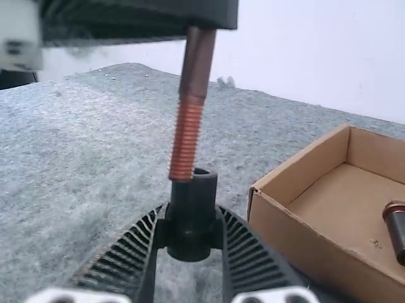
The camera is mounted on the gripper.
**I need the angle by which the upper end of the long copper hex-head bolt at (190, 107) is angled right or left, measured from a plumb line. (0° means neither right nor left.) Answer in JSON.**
{"direction": "right", "degrees": 12}

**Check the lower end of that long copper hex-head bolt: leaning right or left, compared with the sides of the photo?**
Left

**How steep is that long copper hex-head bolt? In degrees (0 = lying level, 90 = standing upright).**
68°

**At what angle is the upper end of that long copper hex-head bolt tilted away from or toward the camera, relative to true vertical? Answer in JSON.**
{"direction": "away", "degrees": 19}

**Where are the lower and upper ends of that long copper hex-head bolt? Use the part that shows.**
(179, 181) and (203, 27)

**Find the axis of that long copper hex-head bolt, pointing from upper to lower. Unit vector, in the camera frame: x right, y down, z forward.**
x=-0.16, y=0.97, z=0.15

